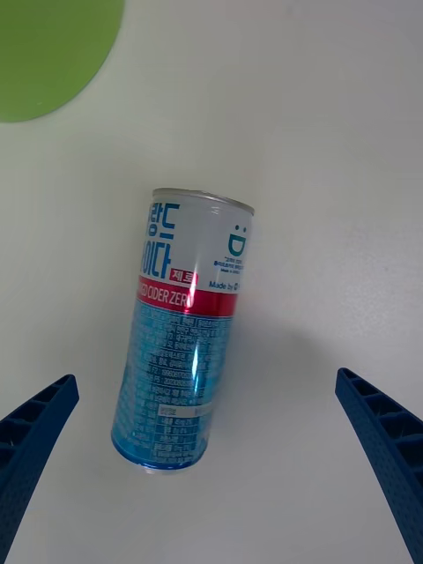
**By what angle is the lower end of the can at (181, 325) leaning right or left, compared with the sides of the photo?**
10 degrees left

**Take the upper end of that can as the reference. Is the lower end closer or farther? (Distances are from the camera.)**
farther

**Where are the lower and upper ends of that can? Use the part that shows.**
(154, 472) and (205, 192)

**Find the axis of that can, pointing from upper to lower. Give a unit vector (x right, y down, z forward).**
(-0.18, 0.98, 0.08)

